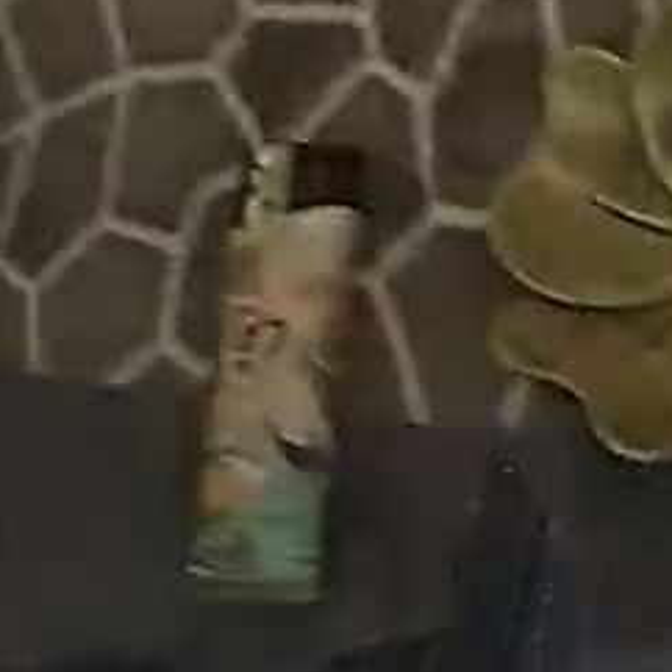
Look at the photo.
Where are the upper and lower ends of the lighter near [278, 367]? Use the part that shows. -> [310, 139] and [250, 596]
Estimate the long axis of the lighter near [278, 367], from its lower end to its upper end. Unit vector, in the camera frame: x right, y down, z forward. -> (0.12, -0.95, 0.29)
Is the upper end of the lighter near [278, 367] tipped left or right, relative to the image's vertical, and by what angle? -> right by 7 degrees
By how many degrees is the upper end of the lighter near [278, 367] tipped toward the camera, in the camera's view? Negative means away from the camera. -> -16
